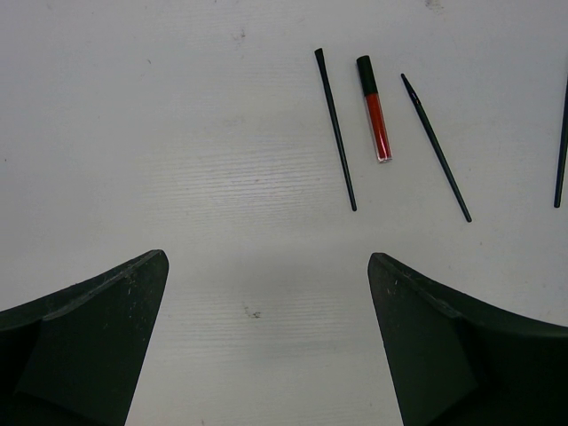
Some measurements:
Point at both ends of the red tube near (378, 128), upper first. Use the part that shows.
(371, 93) and (386, 161)
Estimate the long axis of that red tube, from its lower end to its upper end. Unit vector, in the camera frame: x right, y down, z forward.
[-0.22, -0.98, 0.00]
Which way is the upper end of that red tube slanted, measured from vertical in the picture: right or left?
Left.
